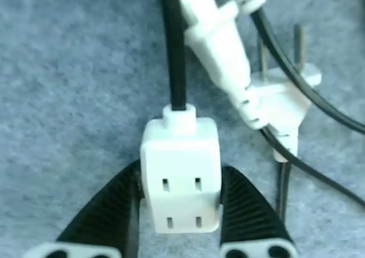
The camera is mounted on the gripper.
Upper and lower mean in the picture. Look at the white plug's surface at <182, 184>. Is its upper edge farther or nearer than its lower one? nearer
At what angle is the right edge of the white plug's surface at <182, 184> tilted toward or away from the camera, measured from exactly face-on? 2 deg away
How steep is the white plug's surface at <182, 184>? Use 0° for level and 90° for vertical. 4 deg
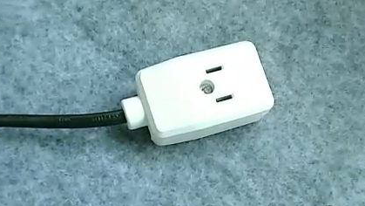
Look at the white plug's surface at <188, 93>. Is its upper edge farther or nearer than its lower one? farther
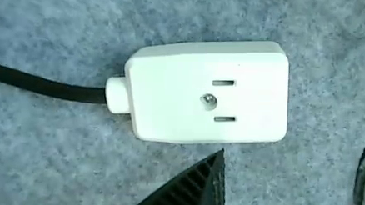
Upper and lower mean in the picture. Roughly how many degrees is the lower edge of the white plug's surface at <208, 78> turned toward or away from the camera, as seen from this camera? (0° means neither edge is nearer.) 16 deg away
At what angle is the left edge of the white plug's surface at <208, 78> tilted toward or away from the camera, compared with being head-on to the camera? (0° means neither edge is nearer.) 5 deg away
